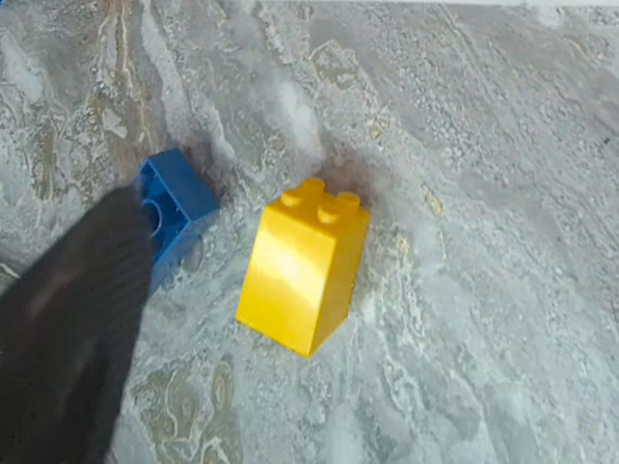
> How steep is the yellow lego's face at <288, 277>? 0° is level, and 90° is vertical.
1°
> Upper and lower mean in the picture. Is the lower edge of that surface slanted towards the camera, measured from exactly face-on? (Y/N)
N
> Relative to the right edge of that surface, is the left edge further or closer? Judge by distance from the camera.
Further
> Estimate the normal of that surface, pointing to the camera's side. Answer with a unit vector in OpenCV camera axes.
x=-0.45, y=0.25, z=-0.86
